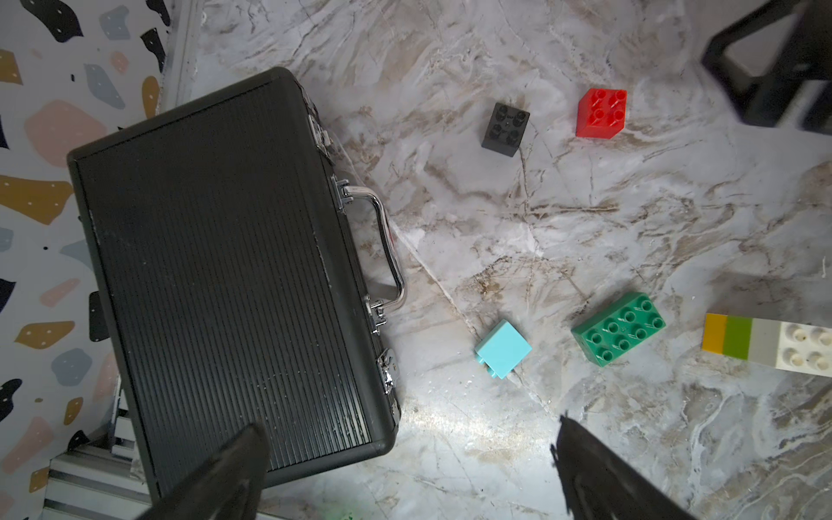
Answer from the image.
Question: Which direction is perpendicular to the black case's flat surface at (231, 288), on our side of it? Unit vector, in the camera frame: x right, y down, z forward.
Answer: [-0.05, -0.06, -1.00]

